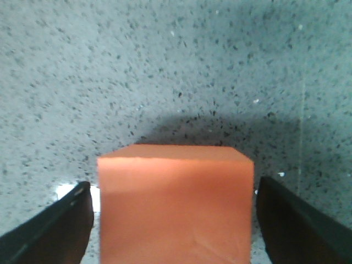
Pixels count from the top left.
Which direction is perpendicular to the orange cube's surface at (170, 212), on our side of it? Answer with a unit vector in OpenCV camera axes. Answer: [-0.04, 0.03, -1.00]
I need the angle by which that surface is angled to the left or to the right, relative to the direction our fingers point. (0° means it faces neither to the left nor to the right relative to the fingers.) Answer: left by 2 deg
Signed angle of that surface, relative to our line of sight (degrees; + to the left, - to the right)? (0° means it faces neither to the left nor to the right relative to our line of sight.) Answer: 4
